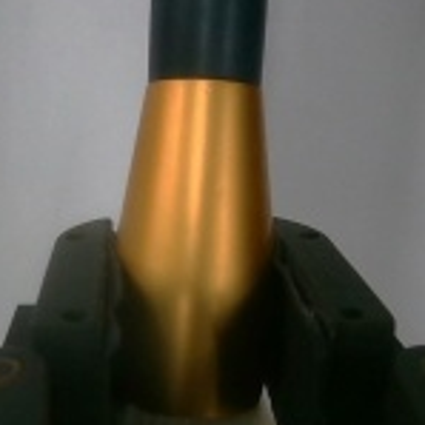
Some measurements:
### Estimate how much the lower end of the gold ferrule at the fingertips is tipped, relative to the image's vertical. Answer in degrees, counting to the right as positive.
-3

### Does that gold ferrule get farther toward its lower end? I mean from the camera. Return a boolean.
True

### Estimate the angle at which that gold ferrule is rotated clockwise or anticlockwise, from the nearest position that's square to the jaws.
Clockwise by 3 degrees

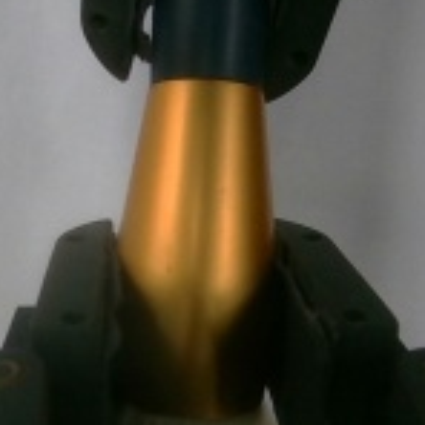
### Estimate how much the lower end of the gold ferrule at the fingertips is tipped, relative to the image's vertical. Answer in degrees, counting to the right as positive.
1

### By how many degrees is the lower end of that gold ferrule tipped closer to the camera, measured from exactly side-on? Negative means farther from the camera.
3

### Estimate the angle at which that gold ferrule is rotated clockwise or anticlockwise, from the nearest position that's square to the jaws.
0 degrees

